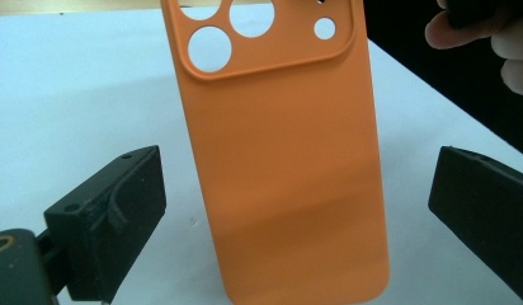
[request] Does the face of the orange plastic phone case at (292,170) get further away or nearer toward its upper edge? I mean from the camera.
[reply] Nearer
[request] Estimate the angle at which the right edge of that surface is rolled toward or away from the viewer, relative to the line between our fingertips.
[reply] Toward the viewer by 1°
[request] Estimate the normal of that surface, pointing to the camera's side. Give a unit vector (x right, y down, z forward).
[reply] (-0.03, 0.18, -0.98)
